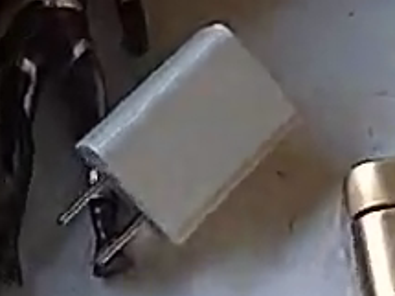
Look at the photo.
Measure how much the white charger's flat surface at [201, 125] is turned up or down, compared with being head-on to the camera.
5 degrees down
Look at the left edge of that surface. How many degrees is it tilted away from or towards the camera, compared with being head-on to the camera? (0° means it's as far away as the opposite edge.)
20 degrees towards
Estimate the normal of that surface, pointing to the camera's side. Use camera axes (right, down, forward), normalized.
[0.34, 0.10, -0.93]
